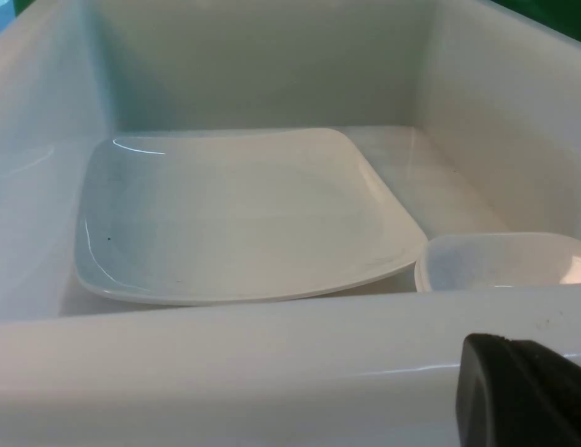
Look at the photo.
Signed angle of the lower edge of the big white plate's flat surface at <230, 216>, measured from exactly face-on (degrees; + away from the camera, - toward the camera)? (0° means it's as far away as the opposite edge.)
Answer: -59
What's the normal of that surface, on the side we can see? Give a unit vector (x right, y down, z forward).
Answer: x=0.03, y=-0.85, z=-0.53
